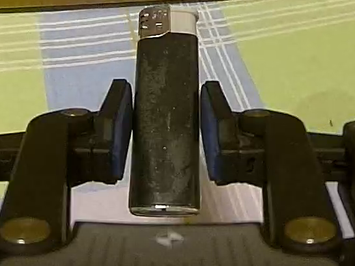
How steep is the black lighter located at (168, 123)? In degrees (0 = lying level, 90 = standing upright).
8 degrees

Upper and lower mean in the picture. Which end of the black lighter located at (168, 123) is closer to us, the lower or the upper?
lower

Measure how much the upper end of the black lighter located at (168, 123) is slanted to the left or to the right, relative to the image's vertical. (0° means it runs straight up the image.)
0 degrees

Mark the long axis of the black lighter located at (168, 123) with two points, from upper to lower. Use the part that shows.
(168, 30) and (169, 216)

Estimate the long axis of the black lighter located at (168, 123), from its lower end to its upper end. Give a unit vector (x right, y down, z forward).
[-0.02, -0.82, 0.57]

